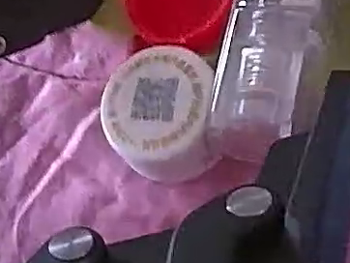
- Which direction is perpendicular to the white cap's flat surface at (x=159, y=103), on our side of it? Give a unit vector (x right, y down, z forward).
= x=-0.37, y=-0.33, z=-0.87
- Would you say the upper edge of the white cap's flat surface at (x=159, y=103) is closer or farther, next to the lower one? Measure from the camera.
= Farther.
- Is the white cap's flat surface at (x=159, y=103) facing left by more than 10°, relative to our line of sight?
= Yes.
